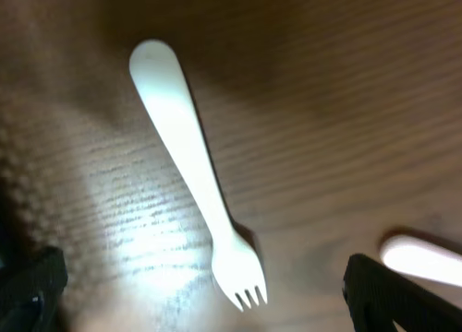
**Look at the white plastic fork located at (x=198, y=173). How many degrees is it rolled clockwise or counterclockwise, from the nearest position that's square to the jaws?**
22° counterclockwise

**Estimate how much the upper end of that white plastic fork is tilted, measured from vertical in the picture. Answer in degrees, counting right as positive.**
-23

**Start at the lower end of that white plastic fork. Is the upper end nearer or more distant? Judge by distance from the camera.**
nearer

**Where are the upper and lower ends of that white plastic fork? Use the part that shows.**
(x=143, y=41) and (x=254, y=307)

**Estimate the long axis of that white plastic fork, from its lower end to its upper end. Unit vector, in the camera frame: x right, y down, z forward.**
(-0.34, -0.89, -0.30)

